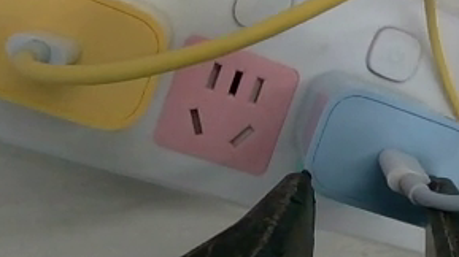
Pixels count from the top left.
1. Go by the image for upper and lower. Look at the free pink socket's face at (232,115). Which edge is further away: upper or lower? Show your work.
Normal (right, down, forward): [-0.03, 0.22, -0.97]
Result: lower
